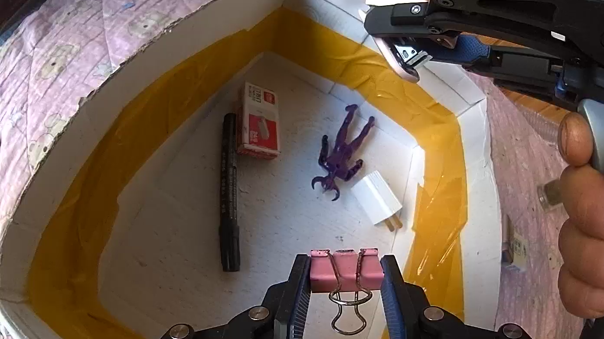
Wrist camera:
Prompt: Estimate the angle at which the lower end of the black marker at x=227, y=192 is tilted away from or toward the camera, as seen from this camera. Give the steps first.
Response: Ends: lower x=232, y=271; upper x=230, y=113
Axis, upper to lower (right, down, forward): [0.10, 0.91, -0.40]
Result: 21° toward the camera

